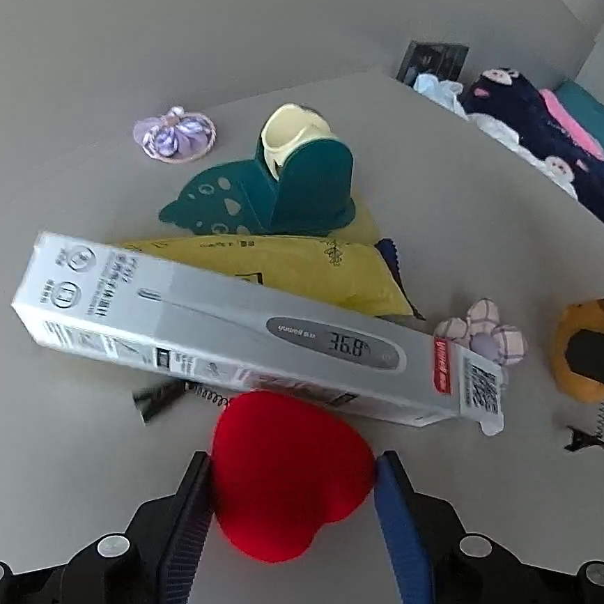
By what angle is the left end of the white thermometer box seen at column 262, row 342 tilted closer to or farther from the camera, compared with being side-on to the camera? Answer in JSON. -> {"direction": "closer", "degrees": 9}
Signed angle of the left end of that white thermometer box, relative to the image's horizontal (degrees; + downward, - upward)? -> -14
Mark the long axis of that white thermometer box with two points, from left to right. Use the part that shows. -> column 16, row 285 and column 509, row 404
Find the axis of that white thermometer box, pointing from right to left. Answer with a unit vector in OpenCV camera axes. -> (-0.95, -0.25, -0.18)
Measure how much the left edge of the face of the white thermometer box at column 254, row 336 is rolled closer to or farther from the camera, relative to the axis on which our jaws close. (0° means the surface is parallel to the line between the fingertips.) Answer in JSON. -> {"direction": "closer", "degrees": 14}
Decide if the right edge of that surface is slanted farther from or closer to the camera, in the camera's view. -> Farther.
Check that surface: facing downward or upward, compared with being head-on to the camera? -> Up.
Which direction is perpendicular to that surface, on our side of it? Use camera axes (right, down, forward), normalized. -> (0.27, -0.39, -0.88)
